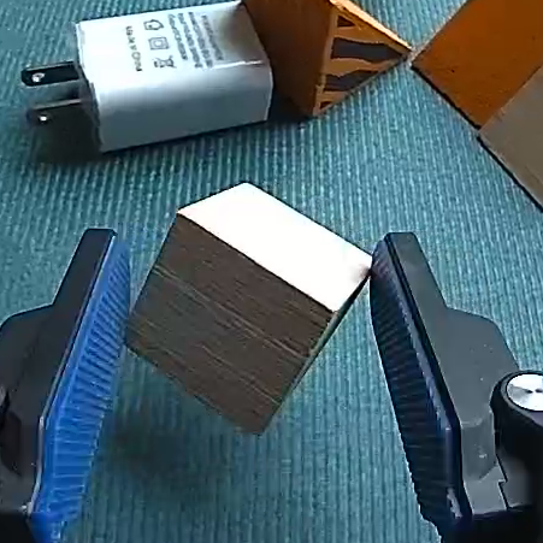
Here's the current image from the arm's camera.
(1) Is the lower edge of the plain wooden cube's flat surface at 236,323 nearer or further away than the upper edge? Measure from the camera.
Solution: Further away.
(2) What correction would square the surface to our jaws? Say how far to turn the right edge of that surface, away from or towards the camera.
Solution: Turn it 27° away from the camera.
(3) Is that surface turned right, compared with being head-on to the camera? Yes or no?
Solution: No.
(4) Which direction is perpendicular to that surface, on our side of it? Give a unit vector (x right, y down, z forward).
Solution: (-0.41, 0.39, -0.82)
